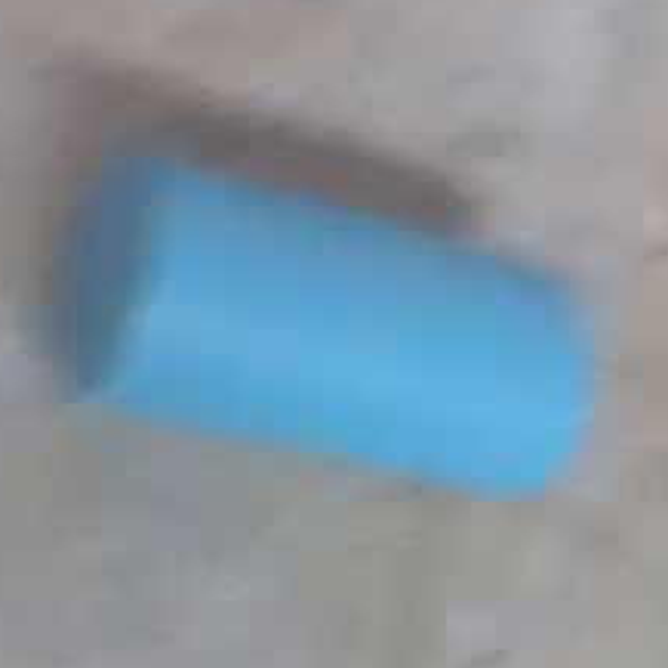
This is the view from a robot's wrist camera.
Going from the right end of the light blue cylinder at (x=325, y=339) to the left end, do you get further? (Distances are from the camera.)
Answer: No.
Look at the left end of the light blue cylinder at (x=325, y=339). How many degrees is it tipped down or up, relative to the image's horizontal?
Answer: 19° up.
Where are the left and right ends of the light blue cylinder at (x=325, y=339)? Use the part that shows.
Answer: (x=65, y=248) and (x=581, y=430)
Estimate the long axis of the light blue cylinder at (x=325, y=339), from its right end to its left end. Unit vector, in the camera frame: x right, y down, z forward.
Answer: [-0.86, -0.28, -0.43]
